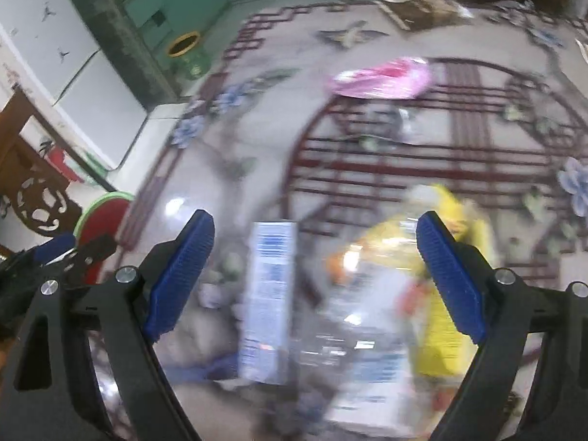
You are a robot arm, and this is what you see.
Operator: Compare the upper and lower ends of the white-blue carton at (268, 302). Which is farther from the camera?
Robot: the upper end
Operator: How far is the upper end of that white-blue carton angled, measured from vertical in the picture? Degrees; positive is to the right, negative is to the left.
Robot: 5
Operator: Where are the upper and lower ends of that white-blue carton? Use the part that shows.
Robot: (276, 219) and (262, 383)
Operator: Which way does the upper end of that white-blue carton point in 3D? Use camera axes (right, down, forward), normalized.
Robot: (0.07, -0.91, 0.40)
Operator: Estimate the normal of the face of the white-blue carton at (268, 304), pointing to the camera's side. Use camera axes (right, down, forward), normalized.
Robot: (-0.28, -0.41, -0.87)
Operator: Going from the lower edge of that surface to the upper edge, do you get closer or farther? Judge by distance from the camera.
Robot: farther
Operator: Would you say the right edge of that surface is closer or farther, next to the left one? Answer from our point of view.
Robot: closer
